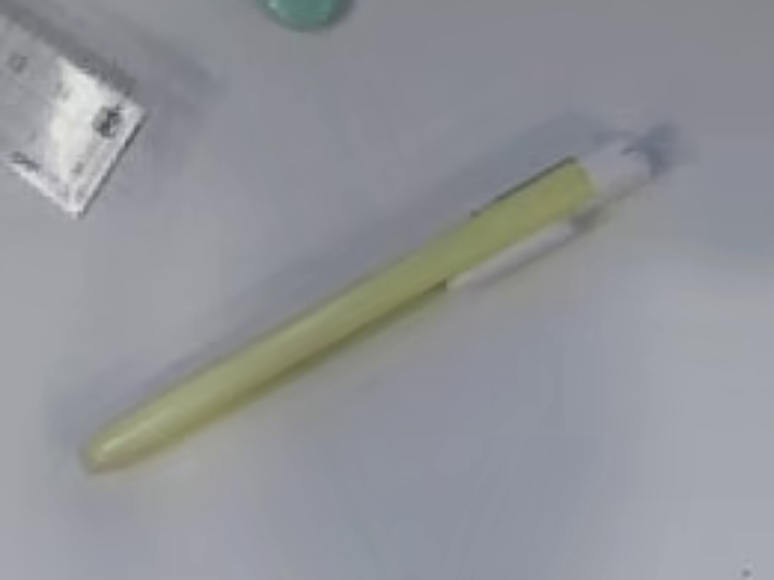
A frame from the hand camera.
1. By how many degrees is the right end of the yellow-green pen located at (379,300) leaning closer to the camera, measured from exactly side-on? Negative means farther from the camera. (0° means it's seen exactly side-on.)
11
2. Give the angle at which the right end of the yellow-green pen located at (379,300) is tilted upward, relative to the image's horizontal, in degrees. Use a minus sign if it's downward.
28
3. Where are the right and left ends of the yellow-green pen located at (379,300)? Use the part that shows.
(652,151) and (81,460)
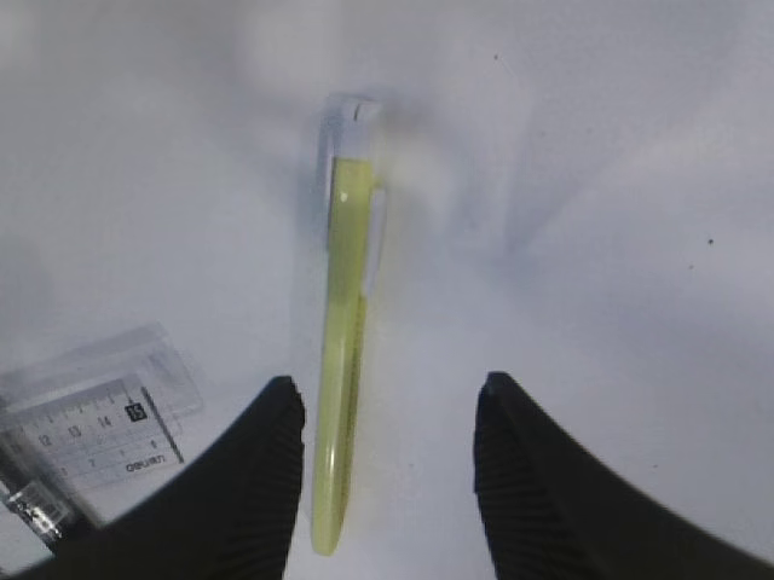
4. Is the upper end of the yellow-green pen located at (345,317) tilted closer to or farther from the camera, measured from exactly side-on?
closer to the camera
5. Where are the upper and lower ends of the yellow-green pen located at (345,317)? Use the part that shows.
(362,98) and (325,554)
